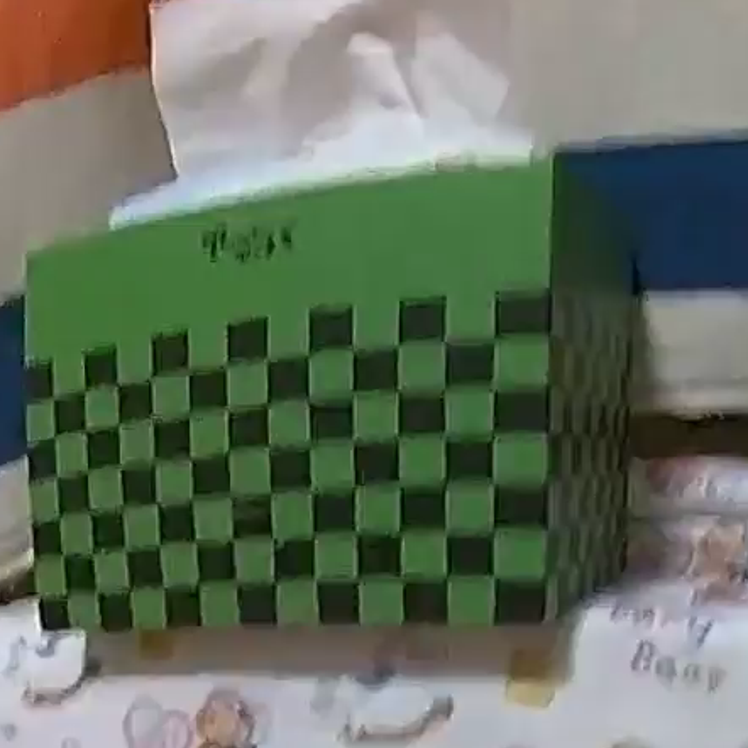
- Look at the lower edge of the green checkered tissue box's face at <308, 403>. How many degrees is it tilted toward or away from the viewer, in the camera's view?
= toward the viewer by 1 degree
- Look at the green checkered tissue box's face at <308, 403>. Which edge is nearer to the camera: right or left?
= the right edge
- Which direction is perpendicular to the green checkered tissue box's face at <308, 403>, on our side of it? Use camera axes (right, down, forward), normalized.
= [-0.38, -0.05, -0.92]
